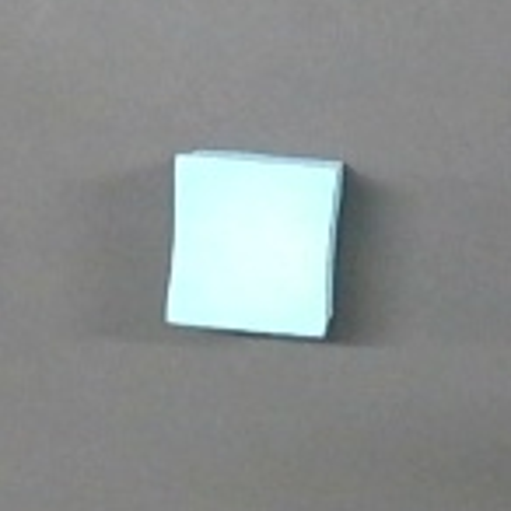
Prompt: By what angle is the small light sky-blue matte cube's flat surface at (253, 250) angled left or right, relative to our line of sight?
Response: 6° left

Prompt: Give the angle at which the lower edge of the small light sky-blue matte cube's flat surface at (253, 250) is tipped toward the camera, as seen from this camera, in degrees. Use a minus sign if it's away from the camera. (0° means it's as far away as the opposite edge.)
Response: -3

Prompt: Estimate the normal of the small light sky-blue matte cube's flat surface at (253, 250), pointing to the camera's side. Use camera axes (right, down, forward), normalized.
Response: x=-0.09, y=0.05, z=-0.99

